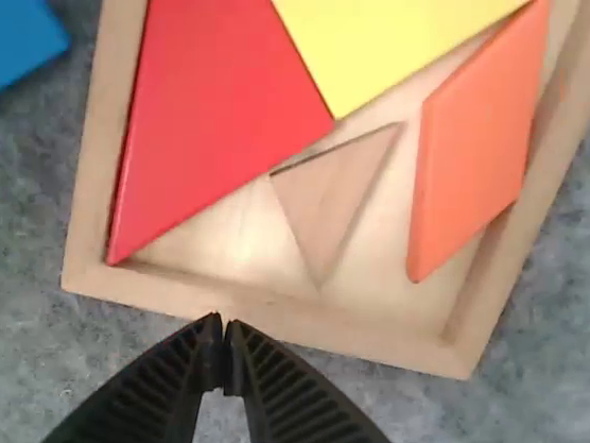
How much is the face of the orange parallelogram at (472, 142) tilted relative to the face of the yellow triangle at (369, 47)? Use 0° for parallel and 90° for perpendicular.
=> 2 degrees
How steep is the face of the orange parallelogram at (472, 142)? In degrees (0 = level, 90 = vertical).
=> 3 degrees
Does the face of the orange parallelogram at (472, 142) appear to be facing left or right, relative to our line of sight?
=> right
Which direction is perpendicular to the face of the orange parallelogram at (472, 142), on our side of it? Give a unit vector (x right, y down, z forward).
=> x=0.14, y=0.22, z=-0.97
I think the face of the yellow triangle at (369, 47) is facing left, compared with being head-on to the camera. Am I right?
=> no
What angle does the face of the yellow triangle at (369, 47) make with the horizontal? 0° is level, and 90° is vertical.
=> 2 degrees
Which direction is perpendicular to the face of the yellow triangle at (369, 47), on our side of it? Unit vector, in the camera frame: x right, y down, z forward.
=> x=0.11, y=0.23, z=-0.97
